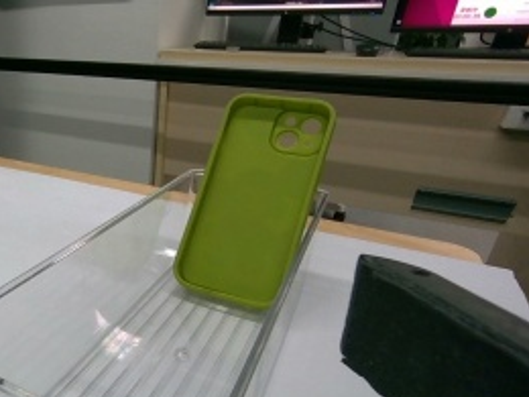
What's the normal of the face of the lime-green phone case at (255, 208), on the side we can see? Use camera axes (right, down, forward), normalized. (-0.05, -0.38, -0.92)
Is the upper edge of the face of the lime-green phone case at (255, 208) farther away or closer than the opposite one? Farther away
